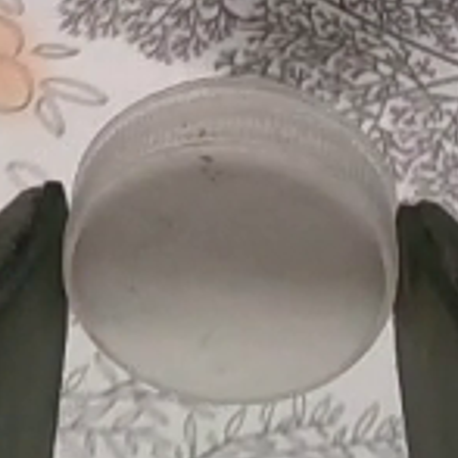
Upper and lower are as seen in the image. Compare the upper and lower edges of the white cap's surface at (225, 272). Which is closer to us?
upper

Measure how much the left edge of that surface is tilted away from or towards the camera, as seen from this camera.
1 degree away

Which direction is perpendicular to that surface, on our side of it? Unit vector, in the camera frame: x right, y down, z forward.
x=-0.01, y=0.60, z=-0.80

